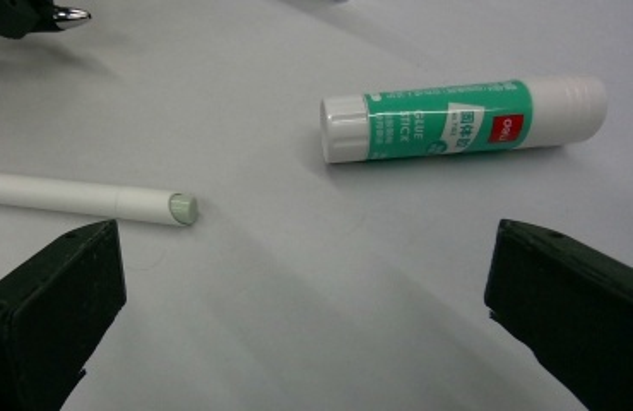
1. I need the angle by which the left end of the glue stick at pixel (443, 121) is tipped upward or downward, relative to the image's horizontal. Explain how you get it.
Ends: left (321, 129); right (606, 109)
Result: 4 degrees down
